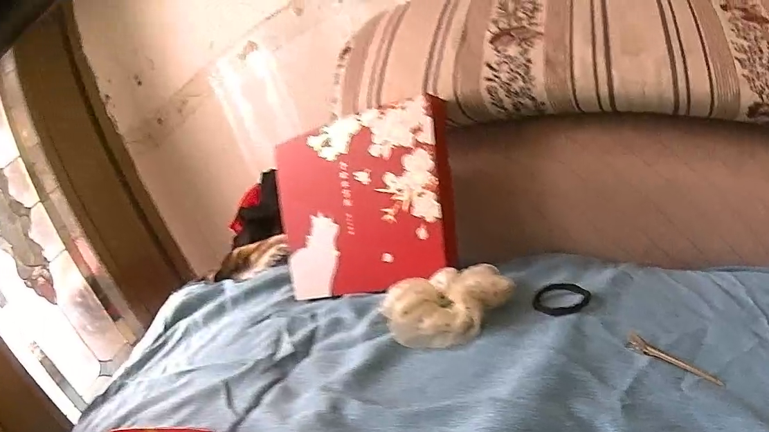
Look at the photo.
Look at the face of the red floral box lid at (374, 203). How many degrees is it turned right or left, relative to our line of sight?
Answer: 34 deg left.
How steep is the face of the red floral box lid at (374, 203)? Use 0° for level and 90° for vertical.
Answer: 70 deg.
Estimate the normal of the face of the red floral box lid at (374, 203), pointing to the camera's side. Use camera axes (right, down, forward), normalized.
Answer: x=-0.54, y=0.05, z=-0.84
